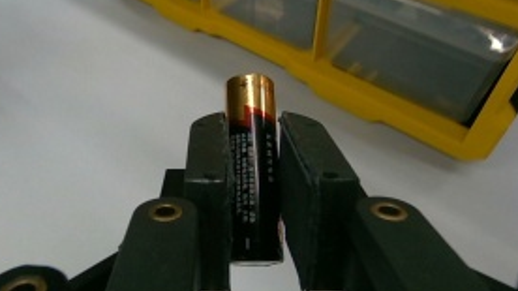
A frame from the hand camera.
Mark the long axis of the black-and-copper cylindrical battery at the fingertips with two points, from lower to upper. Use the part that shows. (258, 263) and (250, 74)
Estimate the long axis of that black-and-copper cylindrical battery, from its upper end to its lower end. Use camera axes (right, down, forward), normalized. (0.04, 0.93, -0.37)
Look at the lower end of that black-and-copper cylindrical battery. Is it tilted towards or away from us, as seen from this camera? Towards.
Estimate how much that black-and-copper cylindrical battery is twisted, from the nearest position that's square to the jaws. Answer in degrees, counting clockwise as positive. 0
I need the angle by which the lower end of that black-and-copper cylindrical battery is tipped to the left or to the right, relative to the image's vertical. Right by 2 degrees.
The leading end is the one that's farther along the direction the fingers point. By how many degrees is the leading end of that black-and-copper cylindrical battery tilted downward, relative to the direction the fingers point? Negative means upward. -47
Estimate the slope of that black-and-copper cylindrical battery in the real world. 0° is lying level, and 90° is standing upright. 16 degrees.
